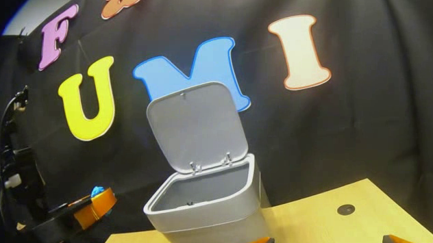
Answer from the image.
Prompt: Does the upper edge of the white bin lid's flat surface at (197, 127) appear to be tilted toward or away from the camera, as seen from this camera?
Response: toward the camera

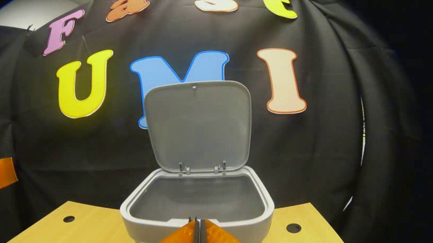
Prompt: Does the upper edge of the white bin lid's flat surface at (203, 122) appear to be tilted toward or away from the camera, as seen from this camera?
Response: toward the camera

